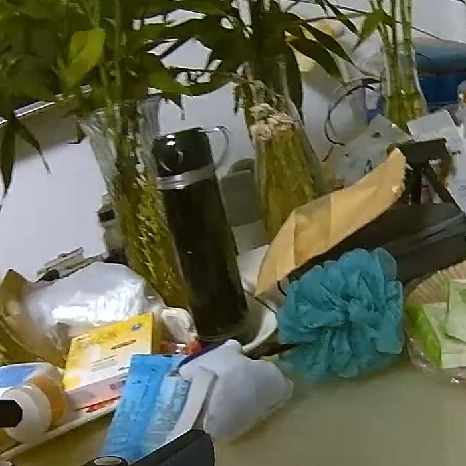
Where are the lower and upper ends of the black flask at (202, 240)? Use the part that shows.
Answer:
(233, 347) and (176, 131)
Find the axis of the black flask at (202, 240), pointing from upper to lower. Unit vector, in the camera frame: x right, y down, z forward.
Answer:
x=0.24, y=0.94, z=0.26
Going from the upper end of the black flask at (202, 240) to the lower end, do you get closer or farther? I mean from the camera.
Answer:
farther
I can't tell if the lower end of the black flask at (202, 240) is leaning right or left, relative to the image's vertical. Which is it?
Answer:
right
